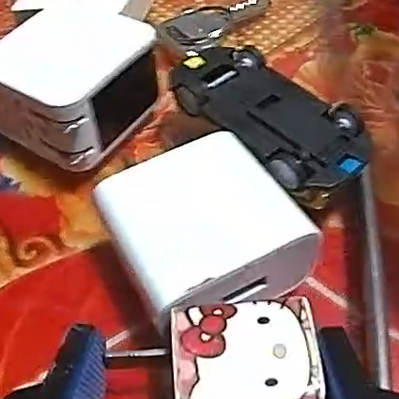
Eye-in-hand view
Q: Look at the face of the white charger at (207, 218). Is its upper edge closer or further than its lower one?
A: further
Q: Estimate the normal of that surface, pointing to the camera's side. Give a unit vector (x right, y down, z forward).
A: [-0.09, -0.63, -0.77]
